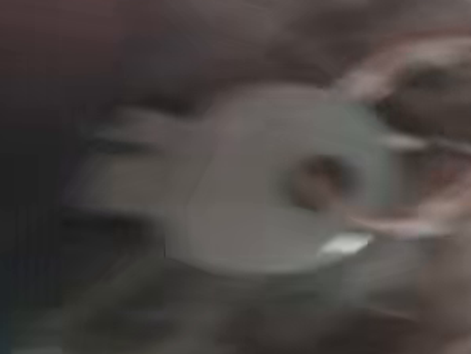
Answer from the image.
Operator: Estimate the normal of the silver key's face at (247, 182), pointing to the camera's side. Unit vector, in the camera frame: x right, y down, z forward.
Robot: (-0.02, 0.07, -1.00)
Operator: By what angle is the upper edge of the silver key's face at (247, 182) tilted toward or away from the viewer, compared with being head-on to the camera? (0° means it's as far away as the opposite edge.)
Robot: 4 degrees toward the viewer
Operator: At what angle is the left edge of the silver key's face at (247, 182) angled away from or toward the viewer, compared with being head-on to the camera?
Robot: 1 degree away from the viewer
